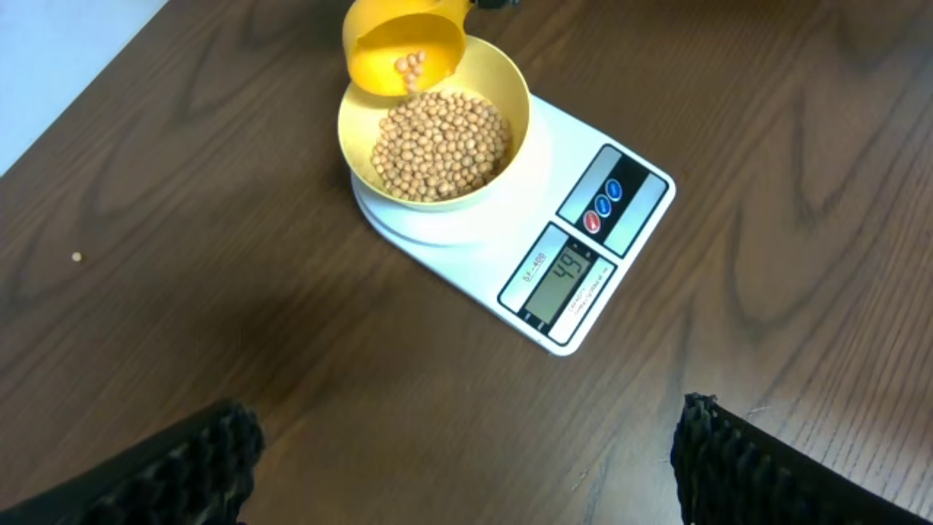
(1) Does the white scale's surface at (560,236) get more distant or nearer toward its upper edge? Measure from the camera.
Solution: More distant.
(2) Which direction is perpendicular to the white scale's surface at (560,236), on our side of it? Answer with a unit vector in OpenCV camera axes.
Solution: x=-0.01, y=-0.25, z=-0.97
